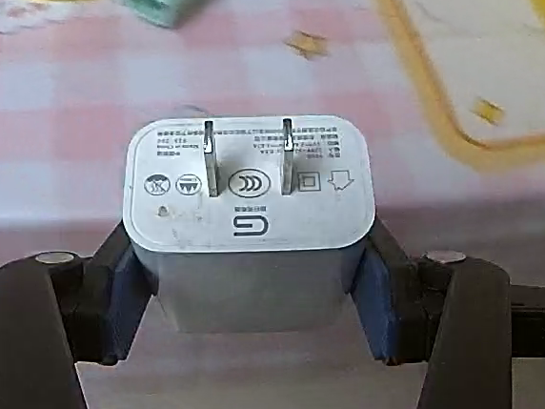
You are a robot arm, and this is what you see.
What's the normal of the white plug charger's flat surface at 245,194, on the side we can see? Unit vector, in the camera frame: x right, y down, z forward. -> [0.03, -0.34, -0.94]
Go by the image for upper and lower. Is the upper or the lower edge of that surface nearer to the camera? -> Lower.
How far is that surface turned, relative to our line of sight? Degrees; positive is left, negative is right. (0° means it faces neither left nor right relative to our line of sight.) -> 0
